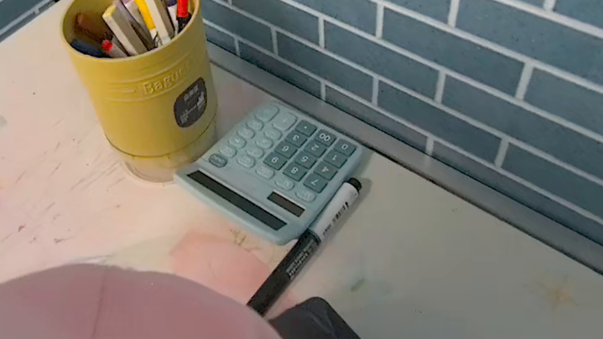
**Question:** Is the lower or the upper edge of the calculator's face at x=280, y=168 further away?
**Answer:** Upper.

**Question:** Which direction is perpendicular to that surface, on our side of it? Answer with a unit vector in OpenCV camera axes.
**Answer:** [0.03, -0.67, -0.74]

